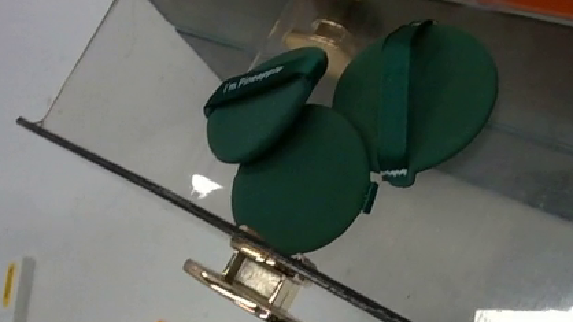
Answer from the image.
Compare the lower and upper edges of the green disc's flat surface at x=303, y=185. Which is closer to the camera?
Lower

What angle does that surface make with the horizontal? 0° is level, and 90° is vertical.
5 degrees

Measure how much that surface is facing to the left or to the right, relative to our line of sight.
Left by 33 degrees

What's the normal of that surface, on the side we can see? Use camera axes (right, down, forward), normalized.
[-0.51, -0.45, -0.73]

